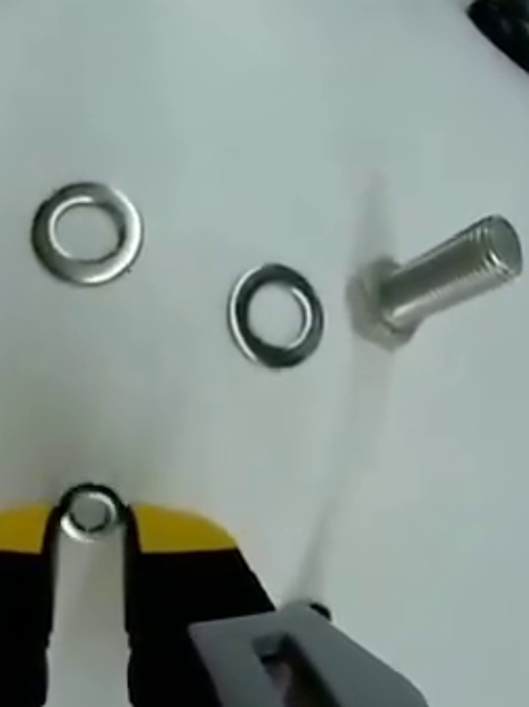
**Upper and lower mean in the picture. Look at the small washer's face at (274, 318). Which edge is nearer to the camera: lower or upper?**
the lower edge

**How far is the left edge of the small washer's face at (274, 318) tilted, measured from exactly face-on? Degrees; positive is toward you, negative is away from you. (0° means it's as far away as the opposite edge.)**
26

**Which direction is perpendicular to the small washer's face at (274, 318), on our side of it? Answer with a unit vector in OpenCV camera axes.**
[0.42, -0.15, -0.90]

